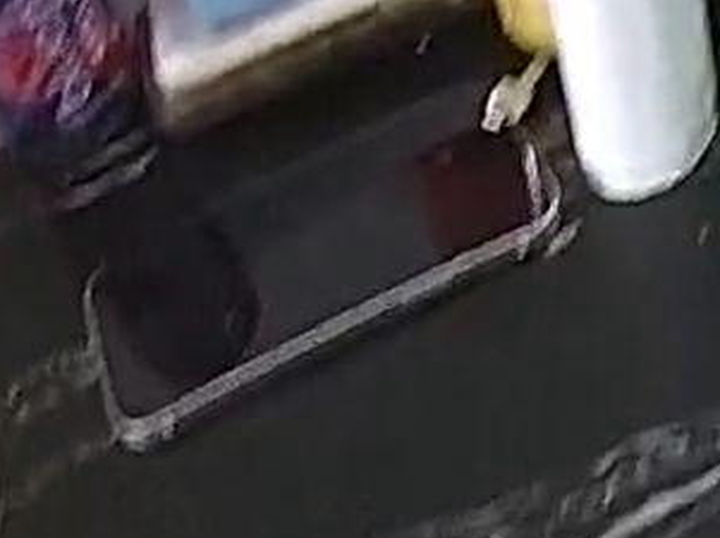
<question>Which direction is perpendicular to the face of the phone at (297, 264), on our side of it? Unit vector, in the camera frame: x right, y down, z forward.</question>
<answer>(-0.31, -0.64, -0.71)</answer>
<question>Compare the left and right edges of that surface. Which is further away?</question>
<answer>the left edge</answer>
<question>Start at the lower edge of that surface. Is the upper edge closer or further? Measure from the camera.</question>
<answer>further</answer>
